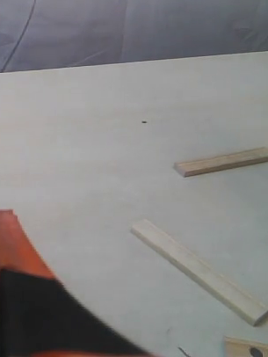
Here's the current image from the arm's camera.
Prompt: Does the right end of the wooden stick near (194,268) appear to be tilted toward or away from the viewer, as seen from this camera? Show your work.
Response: Ends: right (262,320); left (135,222)
Axis, left to right (right, down, forward): [0.70, 0.49, -0.52]
Result: toward the viewer

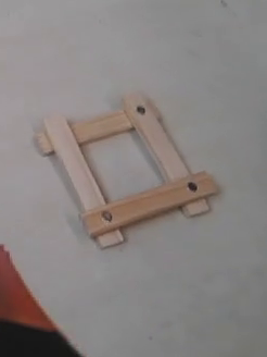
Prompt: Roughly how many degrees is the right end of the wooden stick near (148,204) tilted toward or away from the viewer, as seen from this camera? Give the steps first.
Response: Ends: right (214,180); left (85,226)
Axis, left to right (right, down, forward): [0.82, -0.30, 0.50]
Result: away from the viewer by 31°

